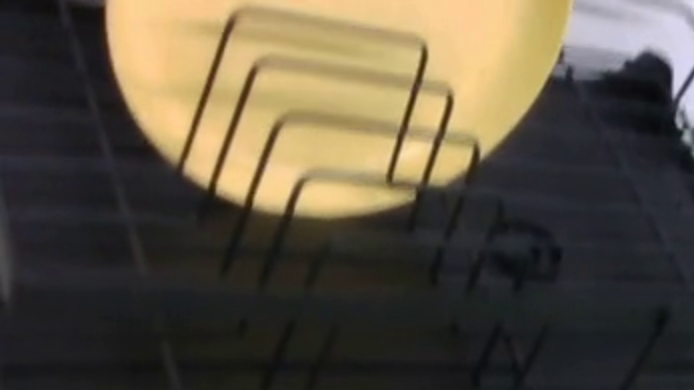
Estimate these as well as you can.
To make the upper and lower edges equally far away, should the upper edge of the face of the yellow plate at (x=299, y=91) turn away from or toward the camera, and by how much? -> turn it away from the camera by 26 degrees
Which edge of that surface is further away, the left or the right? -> right
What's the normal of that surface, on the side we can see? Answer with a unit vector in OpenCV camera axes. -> x=0.36, y=0.47, z=-0.81
